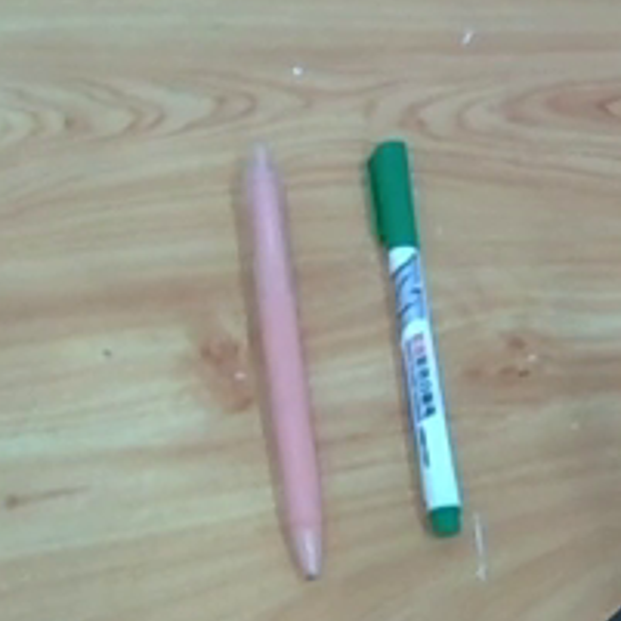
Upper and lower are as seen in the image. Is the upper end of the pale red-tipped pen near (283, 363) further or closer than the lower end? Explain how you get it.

Ends: upper (258, 146); lower (309, 577)
Axis, lower to upper (right, down, forward): x=-0.10, y=-0.91, z=0.40
Result: Further.

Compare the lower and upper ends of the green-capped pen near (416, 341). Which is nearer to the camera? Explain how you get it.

Ends: lower (450, 536); upper (382, 141)
Axis, upper to lower (right, down, forward): x=0.11, y=0.89, z=-0.45
Result: The lower end.

